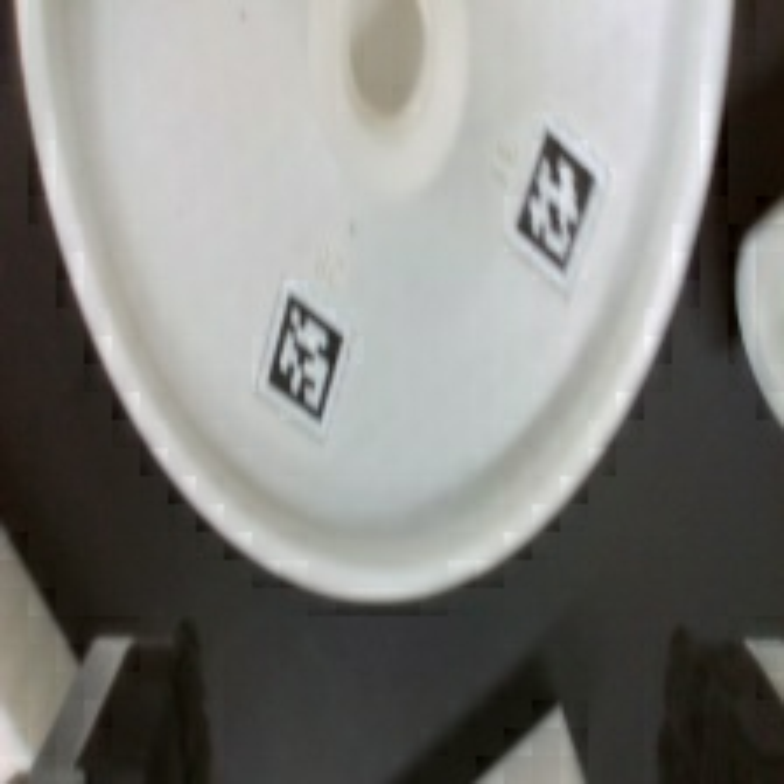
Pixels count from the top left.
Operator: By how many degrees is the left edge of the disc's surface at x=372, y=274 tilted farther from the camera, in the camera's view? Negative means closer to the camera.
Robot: -1
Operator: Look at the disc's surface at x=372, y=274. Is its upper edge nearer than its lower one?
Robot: Yes.
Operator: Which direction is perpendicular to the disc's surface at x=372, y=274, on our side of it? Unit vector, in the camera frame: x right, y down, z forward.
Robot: (0.06, 0.36, -0.93)
